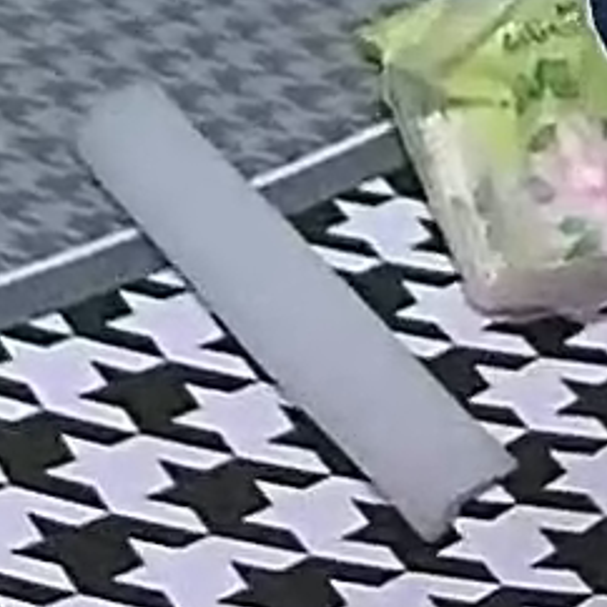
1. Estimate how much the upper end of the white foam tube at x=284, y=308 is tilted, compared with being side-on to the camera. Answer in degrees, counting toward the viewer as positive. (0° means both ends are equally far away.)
-16
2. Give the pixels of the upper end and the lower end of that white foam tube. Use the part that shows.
x=101, y=100 and x=472, y=506
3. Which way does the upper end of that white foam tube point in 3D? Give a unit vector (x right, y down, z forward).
x=-0.64, y=-0.73, z=0.26
